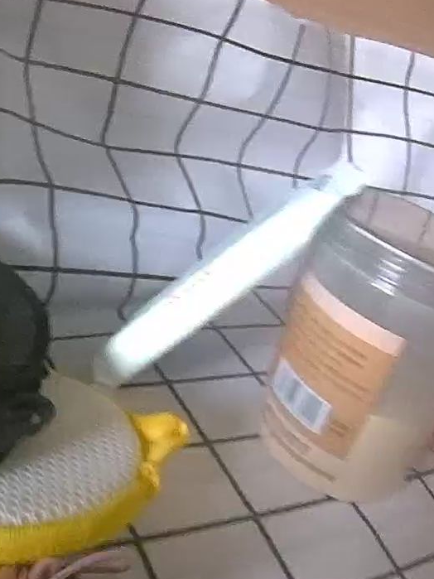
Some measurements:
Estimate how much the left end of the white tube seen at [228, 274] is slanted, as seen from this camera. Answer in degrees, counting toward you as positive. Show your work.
Ends: left [94, 380]; right [359, 169]
Axis, right to left (right, down, forward): (-0.74, 0.58, 0.35)
Result: -20
